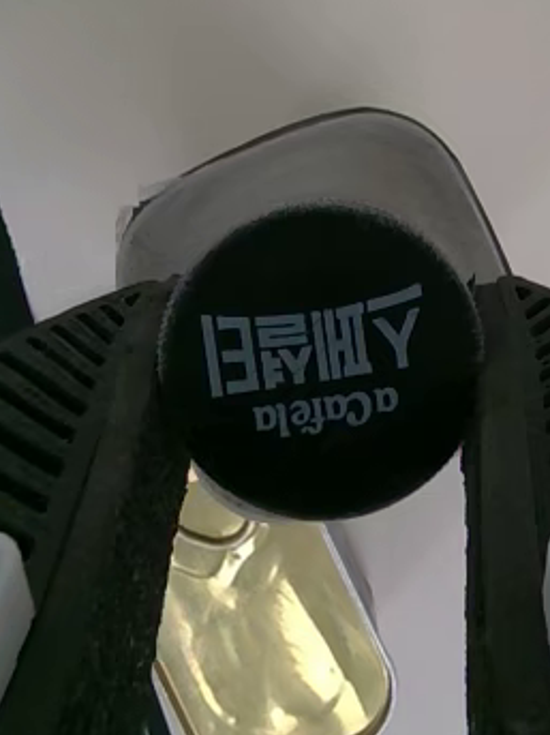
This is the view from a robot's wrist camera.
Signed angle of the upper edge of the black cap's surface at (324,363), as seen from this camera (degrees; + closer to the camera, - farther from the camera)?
13

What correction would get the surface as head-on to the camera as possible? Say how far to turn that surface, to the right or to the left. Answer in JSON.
{"turn": "right", "degrees": 1}

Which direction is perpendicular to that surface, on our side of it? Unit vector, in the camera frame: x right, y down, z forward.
[-0.07, 0.23, -0.97]

